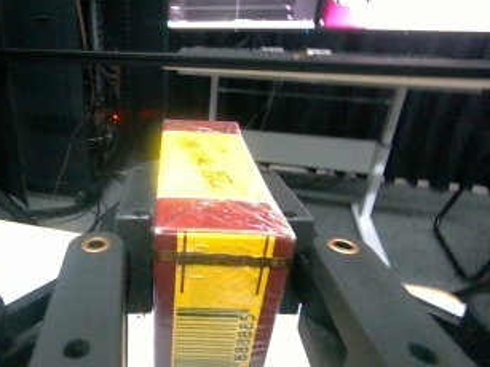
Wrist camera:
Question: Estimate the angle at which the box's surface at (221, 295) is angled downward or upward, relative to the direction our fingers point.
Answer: 8° down

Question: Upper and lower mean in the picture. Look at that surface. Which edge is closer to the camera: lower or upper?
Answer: Upper

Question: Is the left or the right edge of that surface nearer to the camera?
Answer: Left

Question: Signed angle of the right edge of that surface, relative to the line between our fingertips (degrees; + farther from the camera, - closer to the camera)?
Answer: 1

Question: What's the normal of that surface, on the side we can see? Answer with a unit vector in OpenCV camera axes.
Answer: x=0.23, y=0.46, z=-0.86

